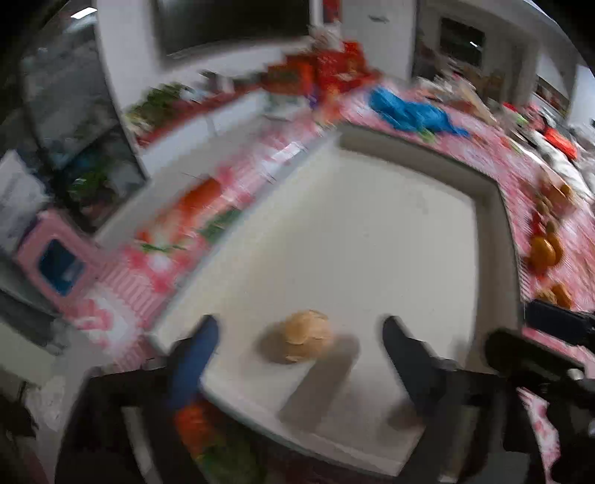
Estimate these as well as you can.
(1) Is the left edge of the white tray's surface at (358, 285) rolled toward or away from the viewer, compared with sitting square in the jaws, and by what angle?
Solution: Away by 3 deg
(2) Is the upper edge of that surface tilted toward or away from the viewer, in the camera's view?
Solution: Away
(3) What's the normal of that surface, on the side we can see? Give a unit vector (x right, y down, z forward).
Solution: x=-0.04, y=-0.62, z=-0.78
